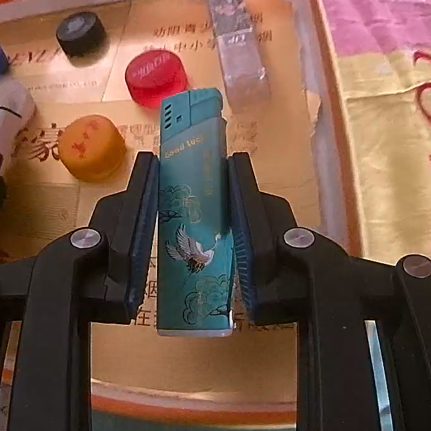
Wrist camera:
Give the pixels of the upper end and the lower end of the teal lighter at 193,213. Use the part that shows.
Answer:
188,88 and 199,336
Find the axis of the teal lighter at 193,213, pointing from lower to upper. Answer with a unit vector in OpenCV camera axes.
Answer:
[-0.06, -0.97, 0.25]
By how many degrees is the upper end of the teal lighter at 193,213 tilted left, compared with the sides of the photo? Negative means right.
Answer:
2
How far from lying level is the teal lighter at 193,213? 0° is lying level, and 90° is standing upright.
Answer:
6°
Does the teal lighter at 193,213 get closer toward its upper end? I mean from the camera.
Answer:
no
